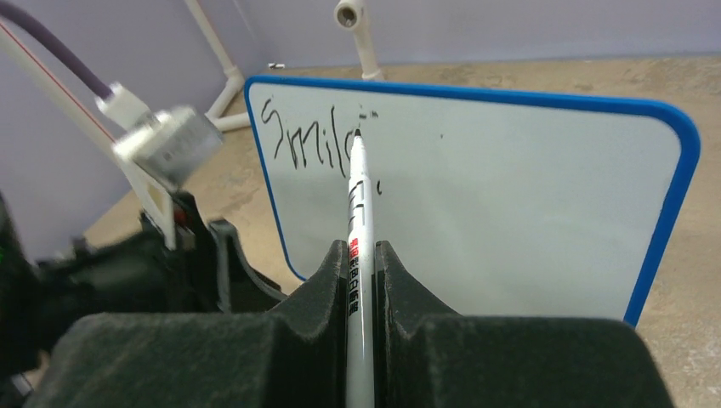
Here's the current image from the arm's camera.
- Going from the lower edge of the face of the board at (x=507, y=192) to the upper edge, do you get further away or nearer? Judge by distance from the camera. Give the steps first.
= Normal (right, down, forward): (-0.59, 0.45, -0.67)
Result: nearer
